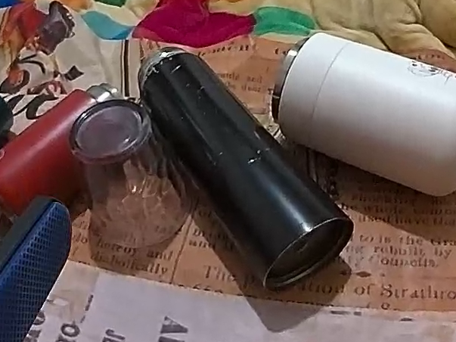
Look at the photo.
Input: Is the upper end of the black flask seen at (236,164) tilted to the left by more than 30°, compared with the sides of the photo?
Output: yep
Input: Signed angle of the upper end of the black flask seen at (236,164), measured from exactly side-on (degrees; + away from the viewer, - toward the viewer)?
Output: 40
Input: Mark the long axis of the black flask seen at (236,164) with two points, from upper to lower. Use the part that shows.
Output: (152,56) and (323,269)
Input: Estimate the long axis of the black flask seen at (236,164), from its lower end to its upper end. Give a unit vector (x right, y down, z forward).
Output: [-0.49, -0.64, 0.59]
